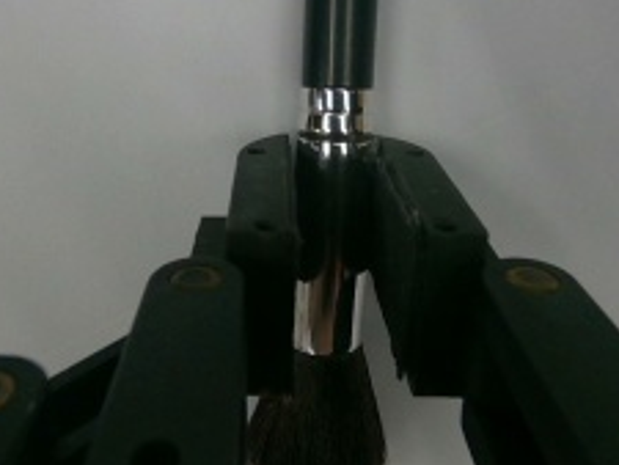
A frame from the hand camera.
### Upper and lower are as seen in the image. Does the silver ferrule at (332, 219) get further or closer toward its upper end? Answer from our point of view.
closer

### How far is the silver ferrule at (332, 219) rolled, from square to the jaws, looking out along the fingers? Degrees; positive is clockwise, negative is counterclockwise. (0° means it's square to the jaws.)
0

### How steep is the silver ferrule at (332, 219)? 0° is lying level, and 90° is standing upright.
2°

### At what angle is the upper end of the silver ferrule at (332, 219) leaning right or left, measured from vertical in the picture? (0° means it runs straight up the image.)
right by 1°

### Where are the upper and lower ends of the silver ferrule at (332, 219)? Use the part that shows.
(335, 89) and (329, 354)

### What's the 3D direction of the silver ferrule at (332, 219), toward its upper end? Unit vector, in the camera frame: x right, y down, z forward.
[0.02, -0.96, -0.29]

